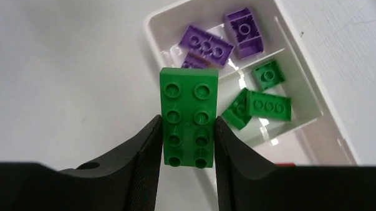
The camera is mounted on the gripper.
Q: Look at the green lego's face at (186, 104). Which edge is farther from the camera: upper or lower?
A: Lower
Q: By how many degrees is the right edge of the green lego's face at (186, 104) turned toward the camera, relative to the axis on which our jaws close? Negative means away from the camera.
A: 2
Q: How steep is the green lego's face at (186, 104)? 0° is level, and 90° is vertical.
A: 26 degrees
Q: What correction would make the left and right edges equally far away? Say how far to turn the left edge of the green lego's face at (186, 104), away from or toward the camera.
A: Turn it 5 degrees toward the camera
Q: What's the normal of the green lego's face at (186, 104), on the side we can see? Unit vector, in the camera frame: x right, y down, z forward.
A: x=-0.08, y=0.42, z=-0.90
